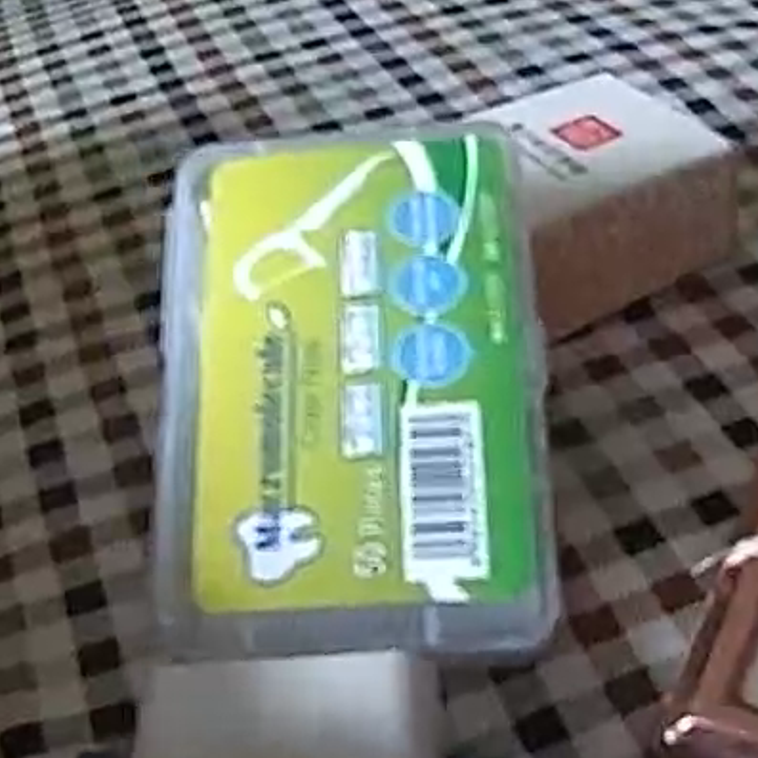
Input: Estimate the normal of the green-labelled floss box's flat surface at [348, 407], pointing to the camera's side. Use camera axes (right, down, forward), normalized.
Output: (-0.11, -0.44, -0.89)
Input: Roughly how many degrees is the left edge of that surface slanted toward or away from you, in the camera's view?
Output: away from me by 8°
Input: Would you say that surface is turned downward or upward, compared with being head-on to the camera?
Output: upward
